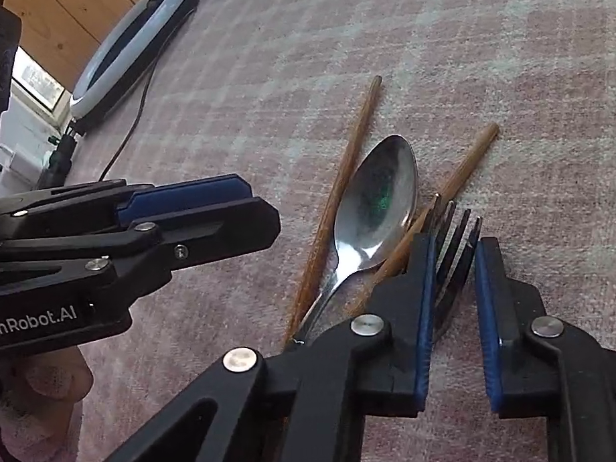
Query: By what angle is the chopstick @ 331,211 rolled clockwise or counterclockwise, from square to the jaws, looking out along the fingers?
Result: 16 degrees clockwise
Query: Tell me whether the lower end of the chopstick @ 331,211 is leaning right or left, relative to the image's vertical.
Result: left
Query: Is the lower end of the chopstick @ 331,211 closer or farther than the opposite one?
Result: closer
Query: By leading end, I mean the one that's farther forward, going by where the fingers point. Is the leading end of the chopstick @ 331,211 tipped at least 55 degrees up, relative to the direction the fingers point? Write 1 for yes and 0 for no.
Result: 0
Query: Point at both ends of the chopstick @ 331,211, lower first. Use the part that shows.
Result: 290,348 and 379,75
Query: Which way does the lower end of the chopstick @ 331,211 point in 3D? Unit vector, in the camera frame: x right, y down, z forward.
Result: x=-0.32, y=0.93, z=-0.20
